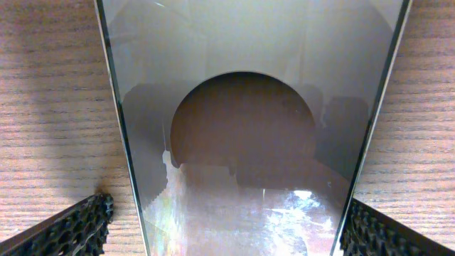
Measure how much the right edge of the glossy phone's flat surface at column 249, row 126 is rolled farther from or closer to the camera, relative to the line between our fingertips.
closer to the camera by 1°
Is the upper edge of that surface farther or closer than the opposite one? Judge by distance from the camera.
closer
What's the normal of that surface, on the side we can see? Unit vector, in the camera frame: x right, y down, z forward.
x=-0.03, y=0.41, z=-0.91
